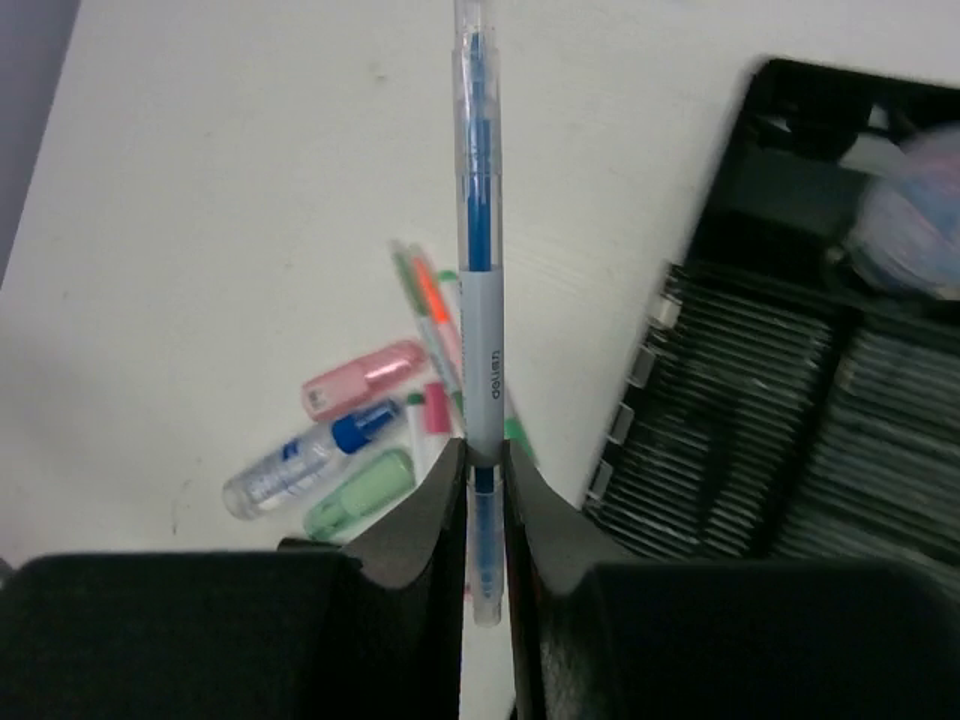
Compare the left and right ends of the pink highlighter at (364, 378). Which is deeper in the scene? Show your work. Ends: right (424, 350); left (303, 407)
Axis, left to right (right, down, forward): x=0.89, y=-0.40, z=-0.21
Result: the left end
